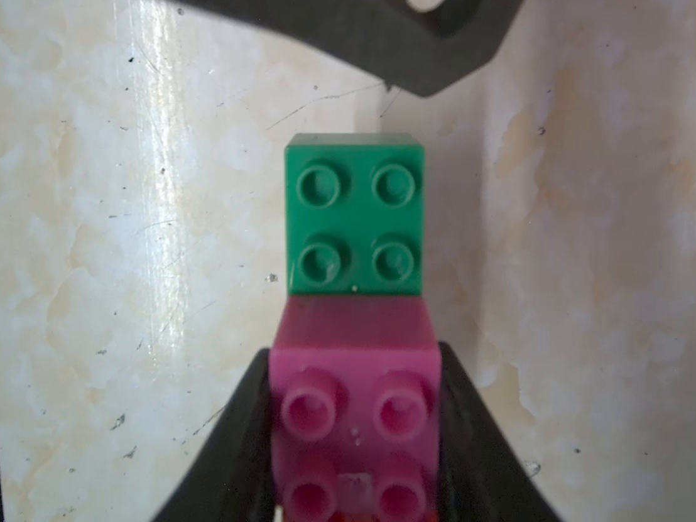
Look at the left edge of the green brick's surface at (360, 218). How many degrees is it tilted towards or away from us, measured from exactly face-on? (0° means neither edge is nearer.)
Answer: 3 degrees towards us.
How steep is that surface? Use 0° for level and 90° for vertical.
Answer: 6 degrees.
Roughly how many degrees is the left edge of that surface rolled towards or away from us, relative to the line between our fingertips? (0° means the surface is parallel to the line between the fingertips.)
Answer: 3 degrees towards us.
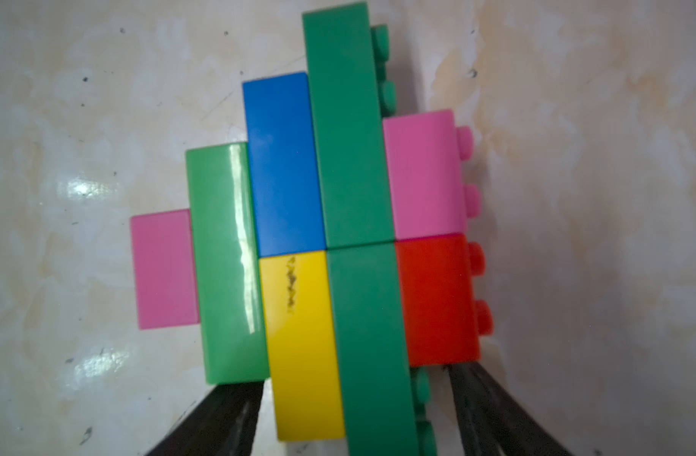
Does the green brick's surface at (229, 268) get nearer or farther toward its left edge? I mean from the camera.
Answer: Farther.
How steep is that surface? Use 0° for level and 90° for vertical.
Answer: 0 degrees.
